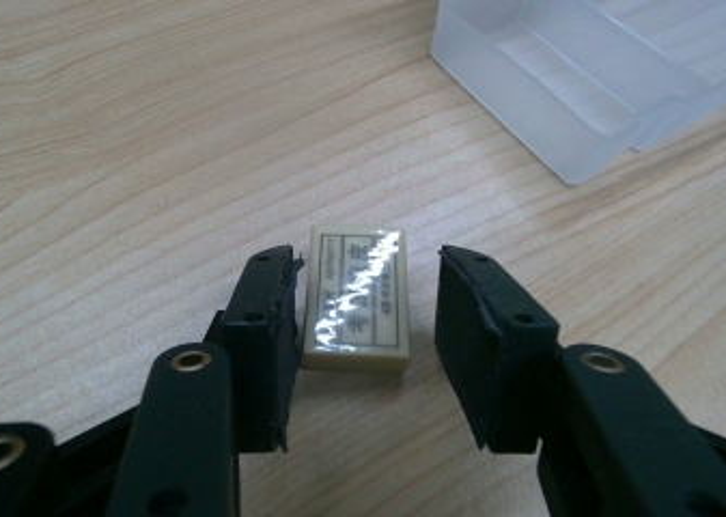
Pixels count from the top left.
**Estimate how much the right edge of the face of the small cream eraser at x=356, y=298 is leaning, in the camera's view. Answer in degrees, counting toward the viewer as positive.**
-2

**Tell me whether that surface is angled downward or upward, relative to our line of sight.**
Up

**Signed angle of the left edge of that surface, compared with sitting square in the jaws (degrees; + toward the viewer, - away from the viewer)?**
-2

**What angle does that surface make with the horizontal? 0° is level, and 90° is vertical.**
4 degrees

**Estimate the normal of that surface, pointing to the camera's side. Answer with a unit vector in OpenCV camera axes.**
[0.05, -0.52, -0.85]

